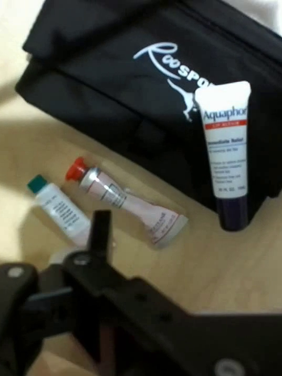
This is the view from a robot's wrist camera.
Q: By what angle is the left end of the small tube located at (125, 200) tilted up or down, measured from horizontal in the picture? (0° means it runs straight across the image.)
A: Up by 32 degrees
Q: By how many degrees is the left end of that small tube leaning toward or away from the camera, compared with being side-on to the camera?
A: 0 degrees
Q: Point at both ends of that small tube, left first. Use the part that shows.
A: (70, 166) and (179, 234)
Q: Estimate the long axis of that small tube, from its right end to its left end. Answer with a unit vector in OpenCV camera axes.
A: x=-0.85, y=-0.53, z=-0.02
